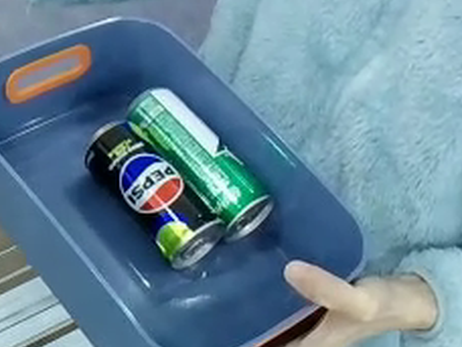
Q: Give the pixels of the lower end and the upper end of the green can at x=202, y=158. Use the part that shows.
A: x=261, y=225 and x=140, y=94
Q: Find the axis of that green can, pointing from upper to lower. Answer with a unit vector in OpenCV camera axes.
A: (0.64, 0.70, -0.32)
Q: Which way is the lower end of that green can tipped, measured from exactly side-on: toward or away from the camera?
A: toward
